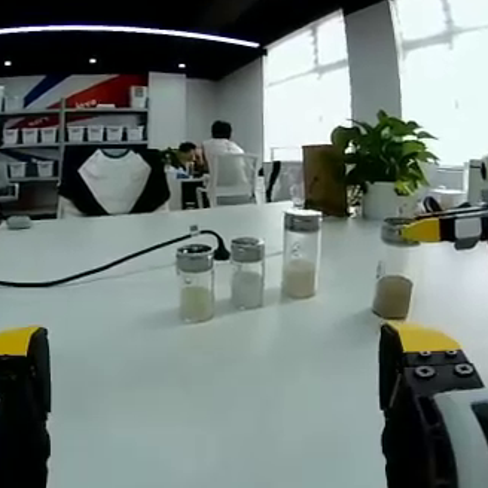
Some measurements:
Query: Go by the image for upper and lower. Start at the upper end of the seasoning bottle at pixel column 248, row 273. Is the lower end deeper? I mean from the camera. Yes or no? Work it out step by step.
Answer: Ends: lower column 247, row 308; upper column 248, row 237
Axis, upper to lower (right, down, forward): (0.00, 0.96, 0.29)
Result: yes
